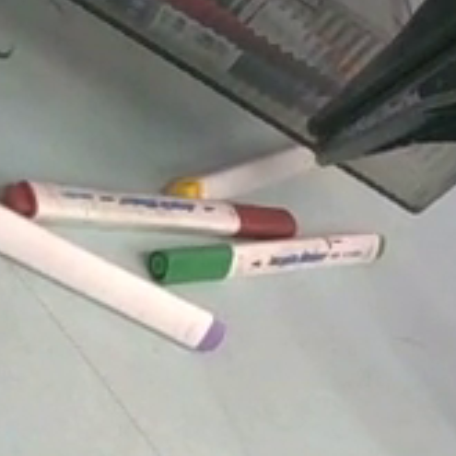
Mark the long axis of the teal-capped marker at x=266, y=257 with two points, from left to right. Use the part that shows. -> x=148, y=269 and x=383, y=246
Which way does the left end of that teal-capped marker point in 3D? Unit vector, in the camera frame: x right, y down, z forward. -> (-0.69, 0.05, -0.73)
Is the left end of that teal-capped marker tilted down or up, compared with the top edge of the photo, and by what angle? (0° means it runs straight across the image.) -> down by 6°
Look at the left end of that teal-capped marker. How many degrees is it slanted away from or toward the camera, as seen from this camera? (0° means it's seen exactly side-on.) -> toward by 49°
